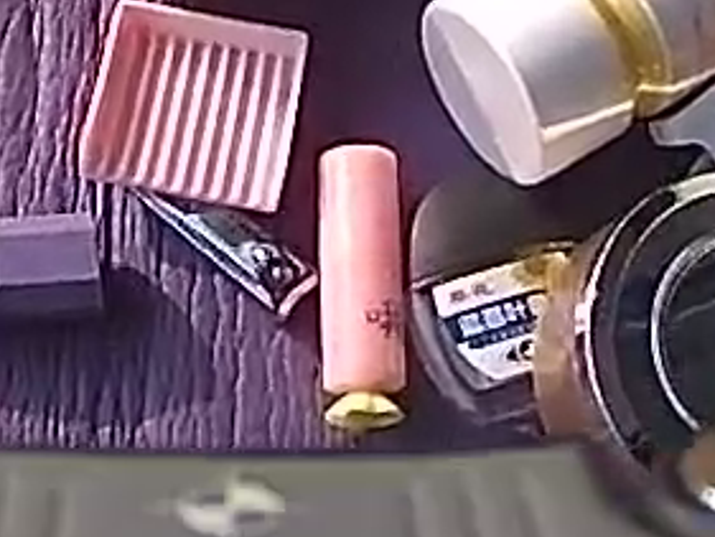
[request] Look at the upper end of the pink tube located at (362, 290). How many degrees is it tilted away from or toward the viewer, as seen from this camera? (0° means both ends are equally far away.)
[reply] 16° away from the viewer
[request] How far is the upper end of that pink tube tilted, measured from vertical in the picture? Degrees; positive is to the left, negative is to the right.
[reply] 1
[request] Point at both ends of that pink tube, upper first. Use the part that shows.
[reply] (359, 143) and (364, 436)
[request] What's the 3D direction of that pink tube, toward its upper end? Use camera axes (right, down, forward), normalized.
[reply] [-0.02, -0.96, 0.28]
